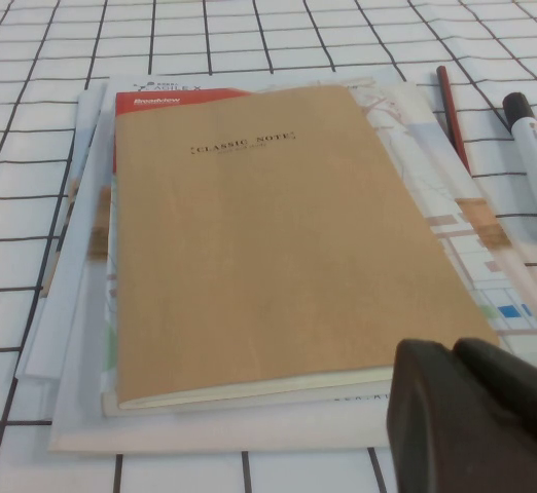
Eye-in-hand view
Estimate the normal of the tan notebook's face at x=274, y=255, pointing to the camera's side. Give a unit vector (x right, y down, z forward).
(0.01, -0.76, -0.65)
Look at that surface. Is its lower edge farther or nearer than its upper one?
nearer
